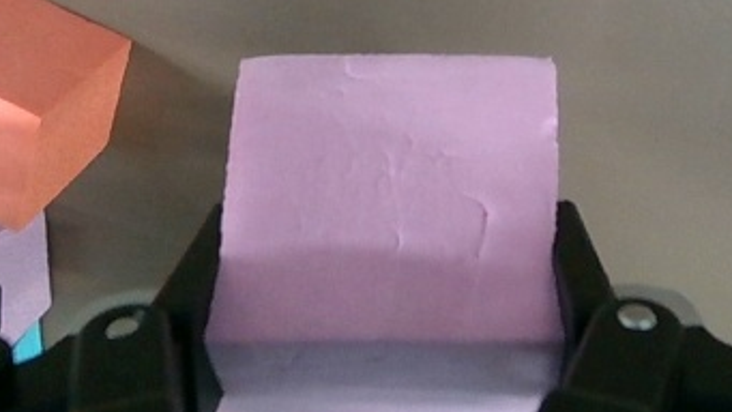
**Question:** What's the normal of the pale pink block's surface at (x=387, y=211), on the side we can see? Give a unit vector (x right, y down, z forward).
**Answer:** [-0.09, -0.27, -0.96]

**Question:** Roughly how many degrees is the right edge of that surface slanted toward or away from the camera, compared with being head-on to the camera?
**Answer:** 4° toward

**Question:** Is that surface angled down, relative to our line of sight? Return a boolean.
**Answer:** false

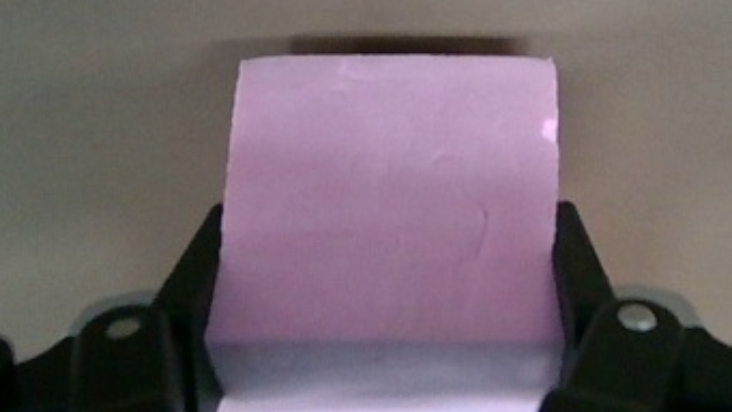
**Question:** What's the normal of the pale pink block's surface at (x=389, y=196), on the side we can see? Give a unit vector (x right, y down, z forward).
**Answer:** [-0.08, -0.16, -0.98]

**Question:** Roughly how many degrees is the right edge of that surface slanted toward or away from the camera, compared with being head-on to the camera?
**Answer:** 3° toward

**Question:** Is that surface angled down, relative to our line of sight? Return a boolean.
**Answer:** false

